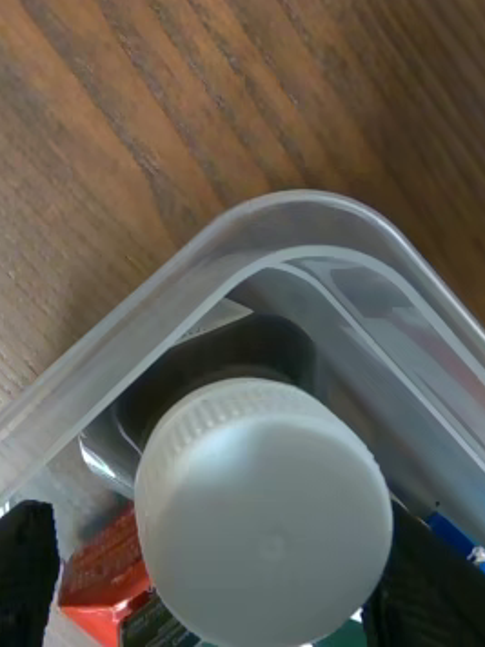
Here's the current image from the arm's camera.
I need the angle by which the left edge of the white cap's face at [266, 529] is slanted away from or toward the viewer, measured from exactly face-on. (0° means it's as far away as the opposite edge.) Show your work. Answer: Normal (right, down, forward): x=0.14, y=0.08, z=-0.99
Result: 11° toward the viewer
